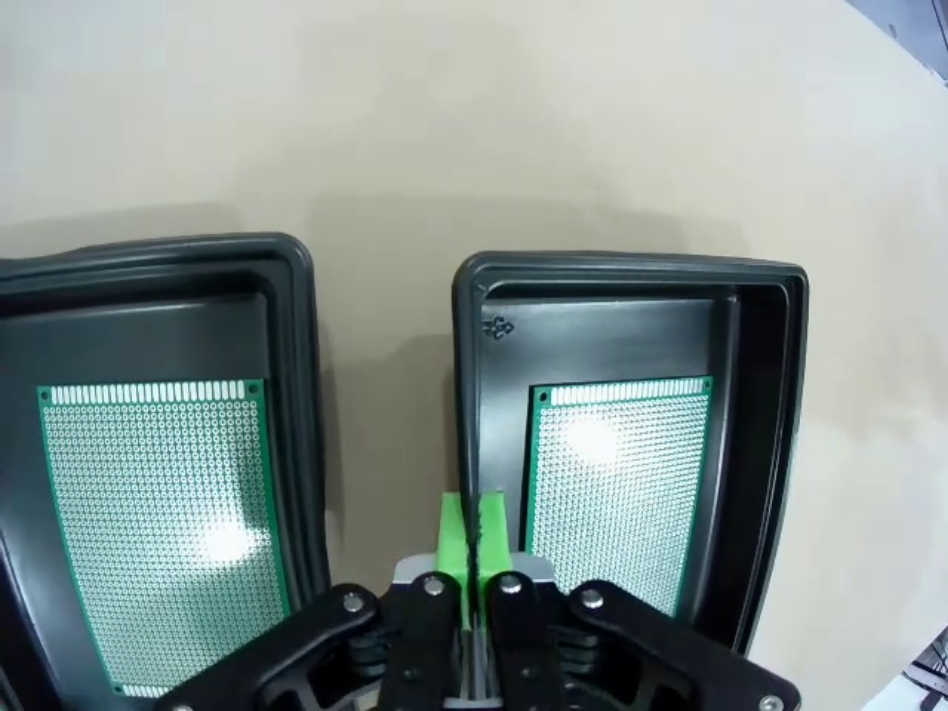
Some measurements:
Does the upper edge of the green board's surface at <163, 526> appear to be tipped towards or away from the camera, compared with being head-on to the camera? Towards the camera
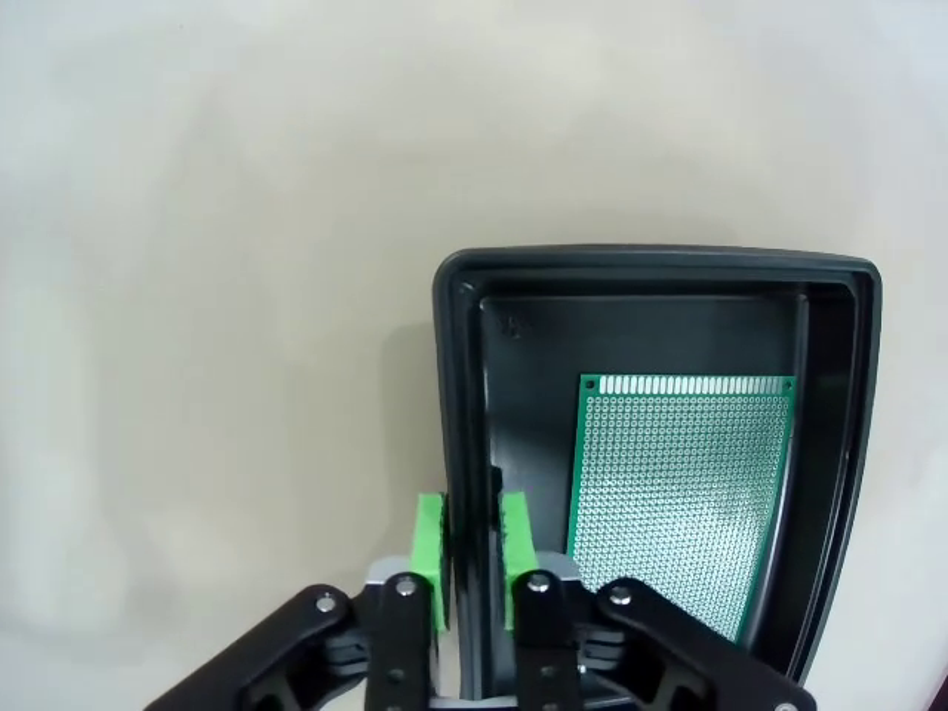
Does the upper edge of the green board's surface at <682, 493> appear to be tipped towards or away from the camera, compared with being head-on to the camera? Towards the camera
